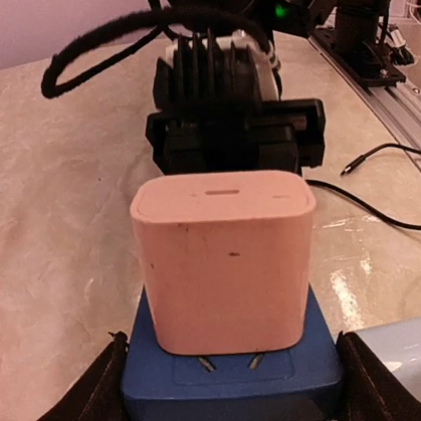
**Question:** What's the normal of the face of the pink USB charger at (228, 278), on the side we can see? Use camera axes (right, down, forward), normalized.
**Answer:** (0.00, 0.42, -0.91)

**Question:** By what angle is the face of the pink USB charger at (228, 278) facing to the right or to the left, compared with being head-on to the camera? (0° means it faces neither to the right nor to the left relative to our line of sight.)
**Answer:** Right by 3 degrees.

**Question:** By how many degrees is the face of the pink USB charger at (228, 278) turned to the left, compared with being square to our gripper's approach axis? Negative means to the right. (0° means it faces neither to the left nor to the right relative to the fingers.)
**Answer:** -2

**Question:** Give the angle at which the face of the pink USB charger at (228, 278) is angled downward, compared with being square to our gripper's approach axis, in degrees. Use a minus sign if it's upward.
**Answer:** -6

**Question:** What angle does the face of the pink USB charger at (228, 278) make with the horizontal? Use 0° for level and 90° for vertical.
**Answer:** 67 degrees.

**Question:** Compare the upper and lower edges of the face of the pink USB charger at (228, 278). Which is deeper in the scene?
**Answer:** Lower.

